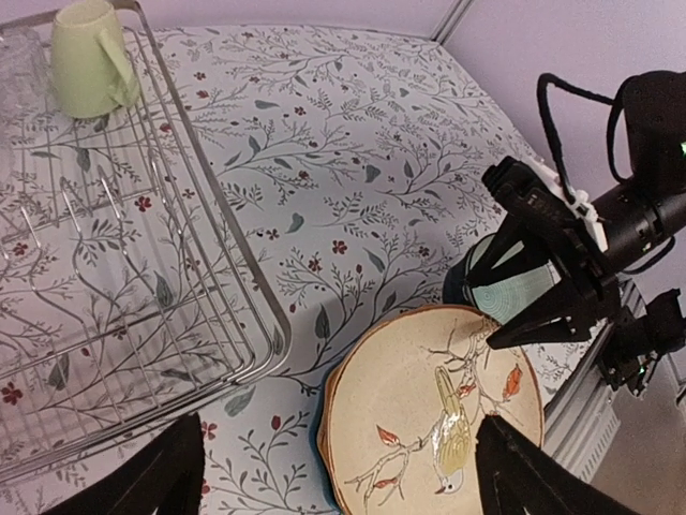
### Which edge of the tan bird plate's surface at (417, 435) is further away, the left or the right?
right

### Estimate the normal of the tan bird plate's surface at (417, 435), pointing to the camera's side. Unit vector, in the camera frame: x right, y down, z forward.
(0.32, -0.37, -0.87)

